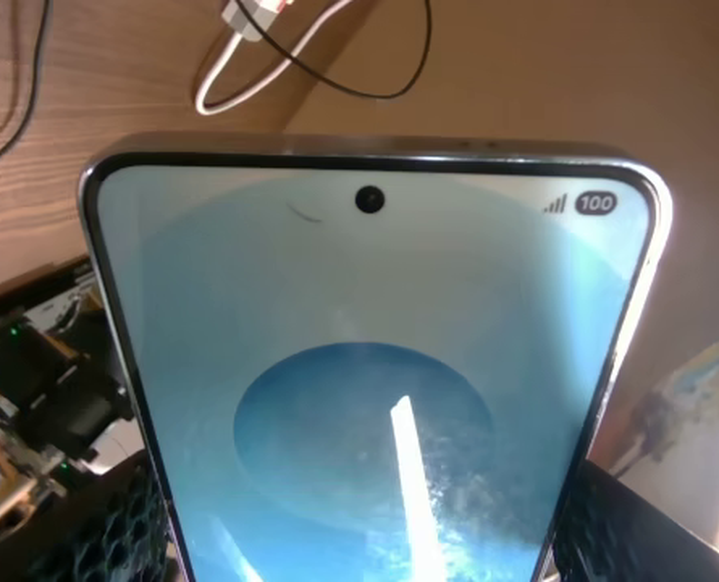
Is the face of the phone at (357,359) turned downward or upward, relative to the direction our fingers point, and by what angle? 2 degrees downward
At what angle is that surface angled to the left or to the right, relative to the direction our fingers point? 1 degree to the left
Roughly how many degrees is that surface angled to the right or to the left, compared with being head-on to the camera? 2 degrees to the left
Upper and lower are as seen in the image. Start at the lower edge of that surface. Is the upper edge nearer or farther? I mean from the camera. Nearer
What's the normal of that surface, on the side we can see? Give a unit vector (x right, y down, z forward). x=-0.03, y=0.47, z=-0.88
